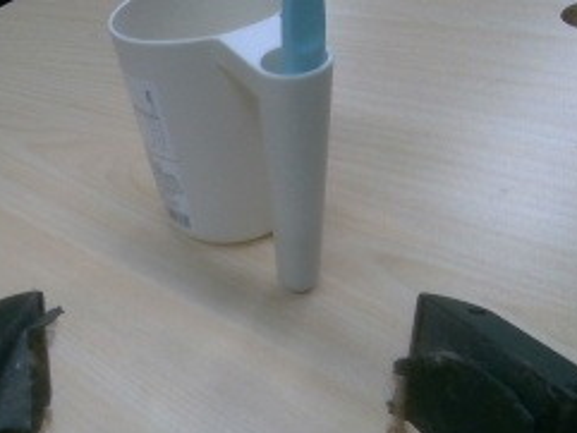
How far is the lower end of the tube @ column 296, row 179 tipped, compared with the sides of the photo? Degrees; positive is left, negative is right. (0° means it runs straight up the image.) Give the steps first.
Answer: Ends: lower column 298, row 290; upper column 294, row 59
Result: -1
